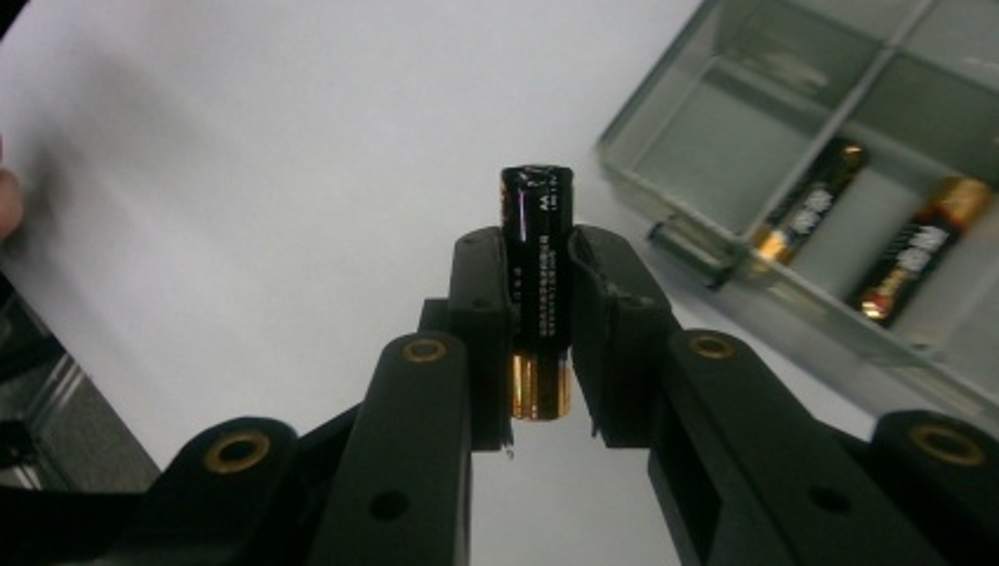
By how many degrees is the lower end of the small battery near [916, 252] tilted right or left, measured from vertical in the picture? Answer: left by 39 degrees
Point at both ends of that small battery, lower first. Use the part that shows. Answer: [864, 316] and [975, 181]
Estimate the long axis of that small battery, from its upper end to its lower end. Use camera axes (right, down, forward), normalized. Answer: x=-0.58, y=0.81, z=0.10
